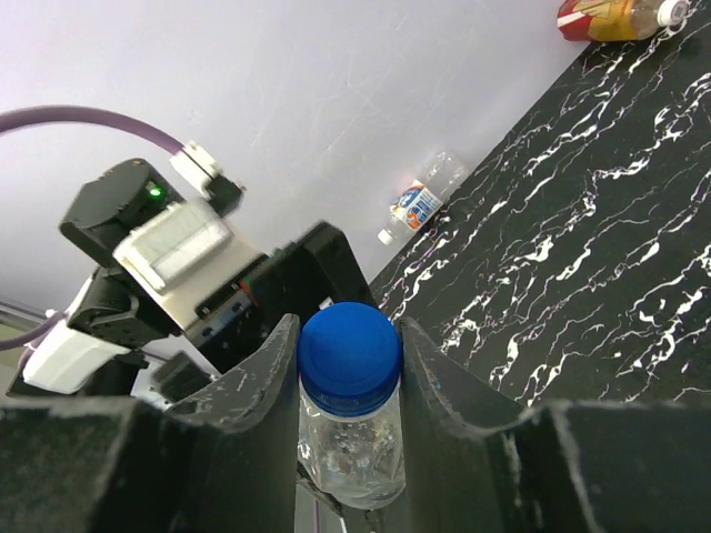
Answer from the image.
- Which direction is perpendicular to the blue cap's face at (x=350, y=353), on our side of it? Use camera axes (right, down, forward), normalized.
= [-0.01, -0.54, -0.84]
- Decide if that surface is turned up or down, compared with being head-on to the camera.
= up
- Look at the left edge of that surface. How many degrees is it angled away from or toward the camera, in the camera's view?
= 1° away
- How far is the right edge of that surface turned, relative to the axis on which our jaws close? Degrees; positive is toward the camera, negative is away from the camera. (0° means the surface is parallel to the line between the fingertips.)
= -1
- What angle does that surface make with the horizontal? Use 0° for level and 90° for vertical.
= 46°
